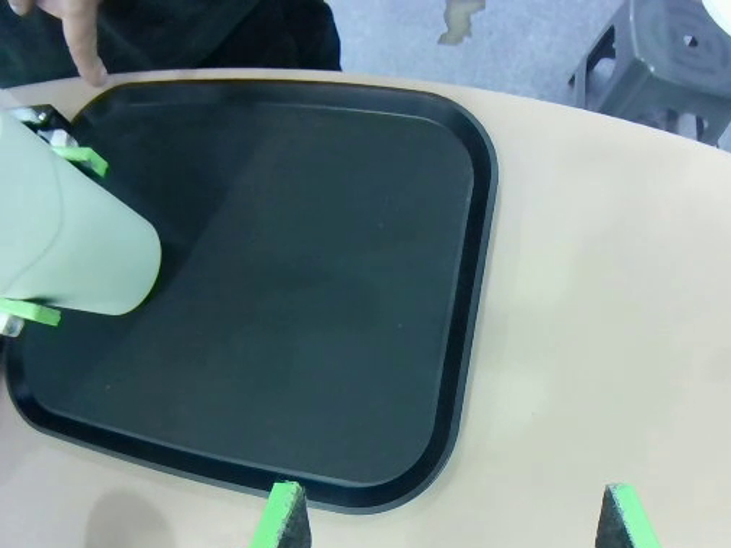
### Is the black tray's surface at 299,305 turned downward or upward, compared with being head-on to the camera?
Up.

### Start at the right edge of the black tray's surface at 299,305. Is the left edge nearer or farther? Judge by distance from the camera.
Farther.

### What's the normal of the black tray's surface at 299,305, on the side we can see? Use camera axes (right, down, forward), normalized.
(-0.13, -0.22, -0.97)

